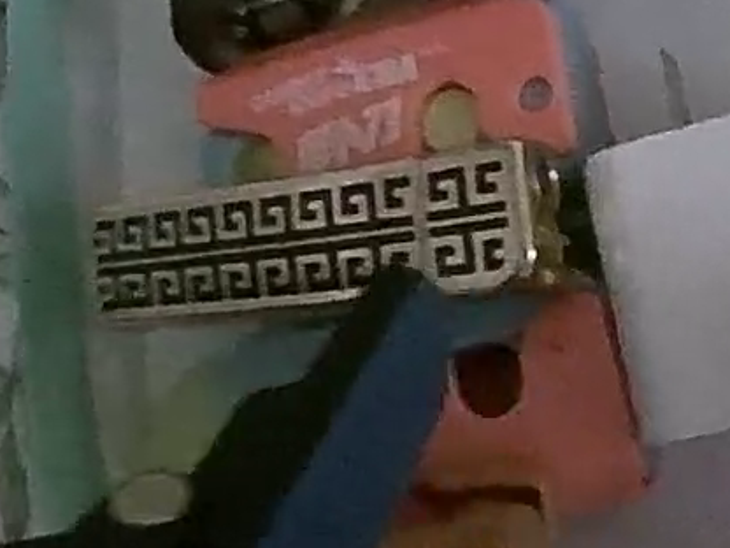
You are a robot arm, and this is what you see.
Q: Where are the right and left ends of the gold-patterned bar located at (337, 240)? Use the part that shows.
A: (586, 197) and (89, 274)
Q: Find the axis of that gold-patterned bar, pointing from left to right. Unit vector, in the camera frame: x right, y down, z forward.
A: [0.85, -0.13, -0.51]
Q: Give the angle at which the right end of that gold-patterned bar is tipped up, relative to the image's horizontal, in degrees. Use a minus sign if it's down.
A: 9
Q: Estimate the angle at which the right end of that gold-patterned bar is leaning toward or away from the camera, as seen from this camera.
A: Toward the camera by 34 deg.
